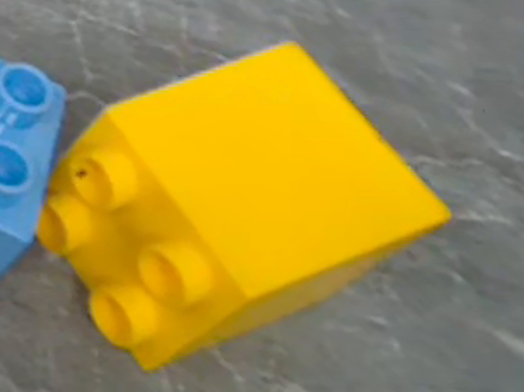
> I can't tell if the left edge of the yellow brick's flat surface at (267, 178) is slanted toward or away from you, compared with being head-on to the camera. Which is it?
Toward me.
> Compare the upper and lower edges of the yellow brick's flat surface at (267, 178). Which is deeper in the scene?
The upper edge.
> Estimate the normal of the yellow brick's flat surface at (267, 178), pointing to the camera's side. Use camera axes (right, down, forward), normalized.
[0.49, -0.48, -0.73]
